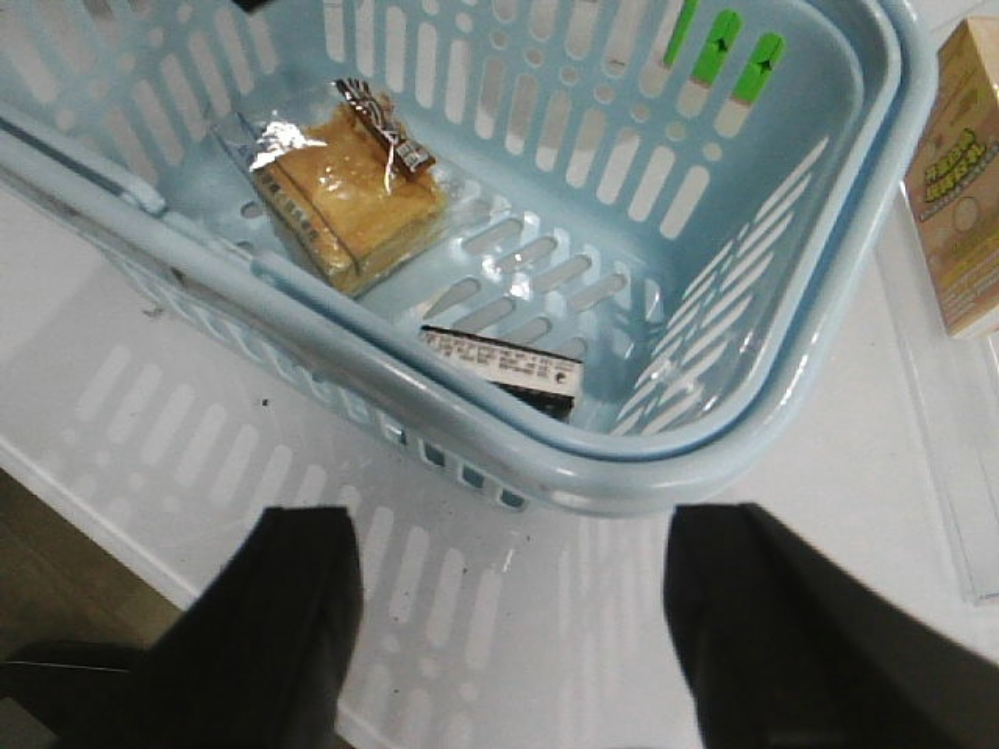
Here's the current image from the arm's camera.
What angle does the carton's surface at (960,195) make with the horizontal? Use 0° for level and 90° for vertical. 90 degrees
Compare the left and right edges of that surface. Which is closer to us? right
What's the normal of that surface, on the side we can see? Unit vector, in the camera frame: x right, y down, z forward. x=-0.99, y=-0.02, z=-0.12
